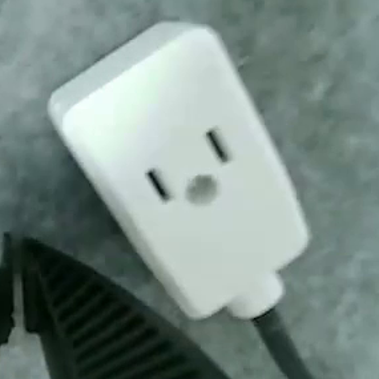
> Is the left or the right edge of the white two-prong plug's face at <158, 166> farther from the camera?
Right.
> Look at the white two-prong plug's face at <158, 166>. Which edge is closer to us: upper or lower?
Upper.
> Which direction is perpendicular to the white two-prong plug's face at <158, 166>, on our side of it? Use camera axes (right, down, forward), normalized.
(0.37, 0.31, -0.88)
